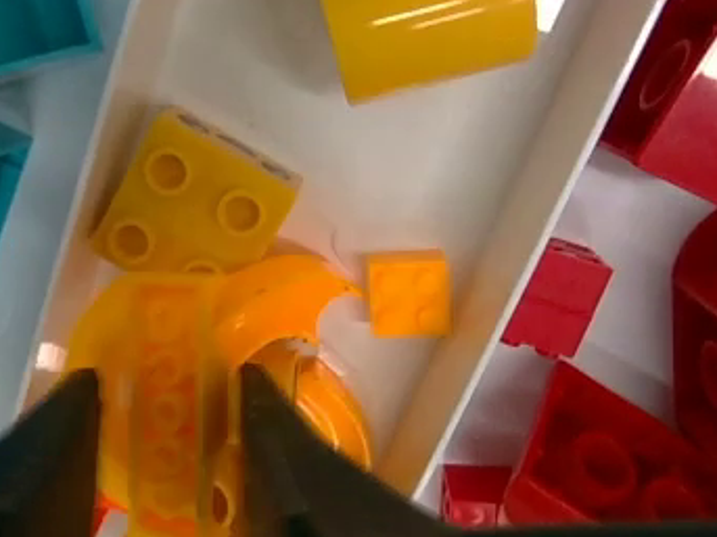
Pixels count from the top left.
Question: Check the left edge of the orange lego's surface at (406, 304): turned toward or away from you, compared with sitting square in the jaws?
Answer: Away

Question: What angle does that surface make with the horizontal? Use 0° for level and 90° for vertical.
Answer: 4 deg

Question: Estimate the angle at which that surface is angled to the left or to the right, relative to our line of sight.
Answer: Left by 2 deg

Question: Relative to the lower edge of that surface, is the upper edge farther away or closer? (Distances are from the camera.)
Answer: Closer

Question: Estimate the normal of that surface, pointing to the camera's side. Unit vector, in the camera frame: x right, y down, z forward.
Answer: [-0.09, 0.25, -0.97]

